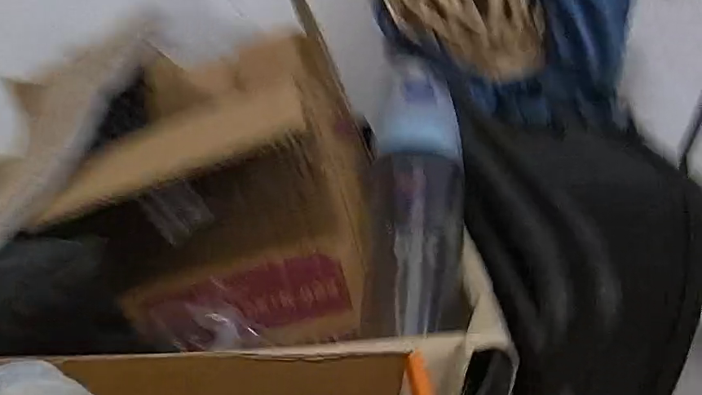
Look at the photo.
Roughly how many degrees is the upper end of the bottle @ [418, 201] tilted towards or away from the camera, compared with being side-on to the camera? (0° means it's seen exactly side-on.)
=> away from the camera by 25 degrees
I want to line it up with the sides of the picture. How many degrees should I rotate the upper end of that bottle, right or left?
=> turn it left by 3 degrees
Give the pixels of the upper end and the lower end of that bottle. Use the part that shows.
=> [419, 59] and [404, 343]
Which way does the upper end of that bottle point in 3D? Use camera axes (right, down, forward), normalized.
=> x=0.11, y=-0.91, z=0.39
